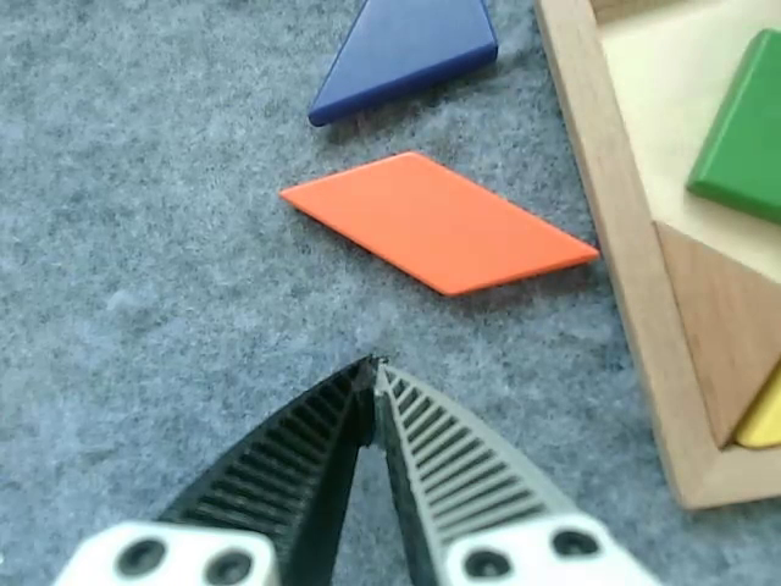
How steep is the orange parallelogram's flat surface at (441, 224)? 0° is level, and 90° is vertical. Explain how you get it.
Normal (right, down, forward): x=-0.17, y=-0.04, z=-0.98
Up: x=-0.16, y=-0.05, z=-0.99
Result: 1 degree
